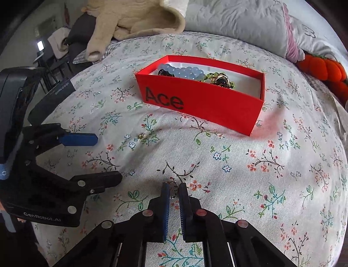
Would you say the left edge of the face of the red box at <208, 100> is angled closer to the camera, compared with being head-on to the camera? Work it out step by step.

Normal (right, down, forward): (-0.51, 0.70, -0.50)
Result: No.

